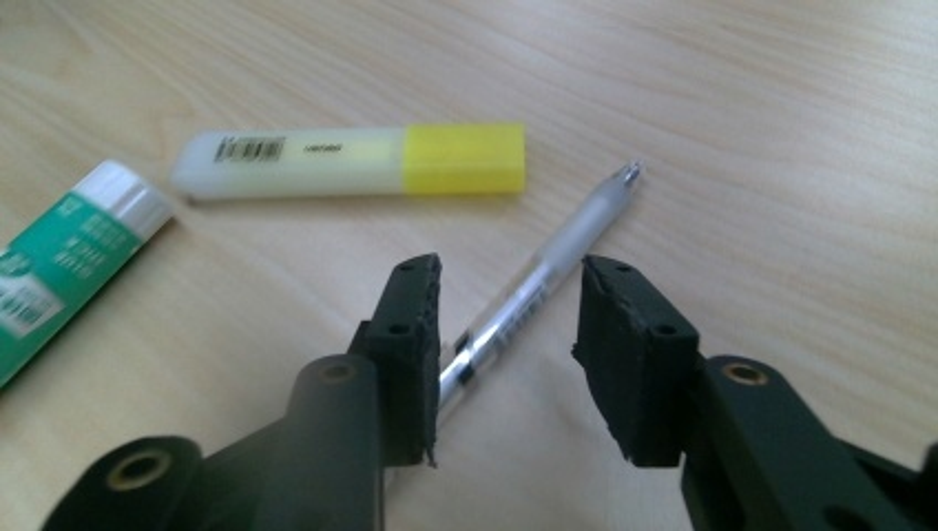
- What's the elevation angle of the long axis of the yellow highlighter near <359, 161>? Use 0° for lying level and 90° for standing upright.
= 1°
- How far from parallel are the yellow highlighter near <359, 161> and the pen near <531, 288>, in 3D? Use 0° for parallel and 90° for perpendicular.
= 51°
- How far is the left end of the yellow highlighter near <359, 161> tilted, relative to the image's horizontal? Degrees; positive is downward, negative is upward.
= 2
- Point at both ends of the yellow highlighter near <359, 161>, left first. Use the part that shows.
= <169, 167> and <525, 156>
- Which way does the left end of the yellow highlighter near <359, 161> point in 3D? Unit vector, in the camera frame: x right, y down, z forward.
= (-1.00, 0.01, 0.07)
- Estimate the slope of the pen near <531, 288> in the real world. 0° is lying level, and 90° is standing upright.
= 1°
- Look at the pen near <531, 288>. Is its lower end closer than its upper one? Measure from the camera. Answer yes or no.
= Yes
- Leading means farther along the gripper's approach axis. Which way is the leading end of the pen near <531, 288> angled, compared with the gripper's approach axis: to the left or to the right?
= To the right
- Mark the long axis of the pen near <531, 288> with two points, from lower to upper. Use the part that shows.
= <424, 410> and <640, 162>
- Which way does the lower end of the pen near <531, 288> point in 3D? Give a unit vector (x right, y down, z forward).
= (-0.65, 0.67, -0.37)
